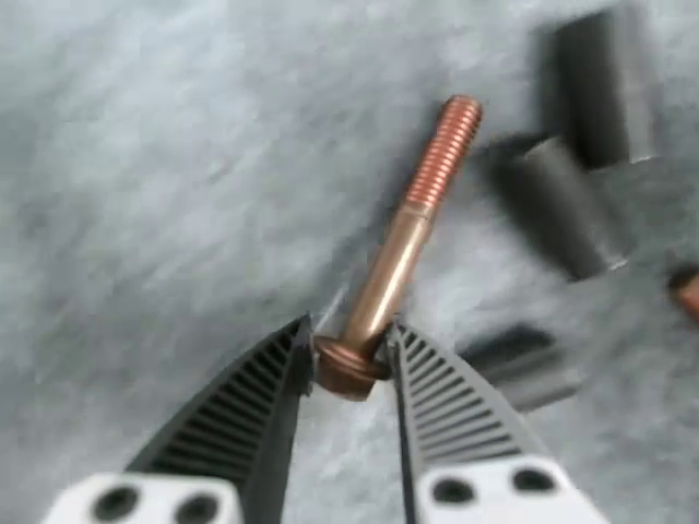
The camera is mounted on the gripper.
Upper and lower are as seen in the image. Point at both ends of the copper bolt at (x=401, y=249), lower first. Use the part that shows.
(x=336, y=393) and (x=470, y=97)
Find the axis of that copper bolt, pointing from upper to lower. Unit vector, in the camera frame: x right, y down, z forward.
[-0.42, 0.91, -0.06]
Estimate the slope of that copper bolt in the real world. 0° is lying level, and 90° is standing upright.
16°
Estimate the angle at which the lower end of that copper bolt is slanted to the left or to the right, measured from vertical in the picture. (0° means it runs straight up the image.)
24° left
